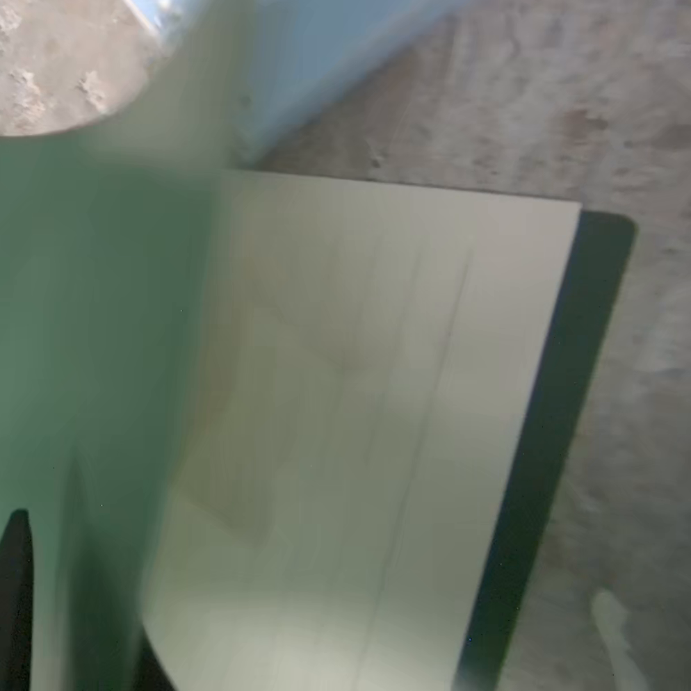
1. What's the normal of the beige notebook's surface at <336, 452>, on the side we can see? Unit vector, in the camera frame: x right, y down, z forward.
x=-0.11, y=-0.03, z=-0.99
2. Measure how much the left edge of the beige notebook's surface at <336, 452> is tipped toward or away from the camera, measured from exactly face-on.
8° away from the camera
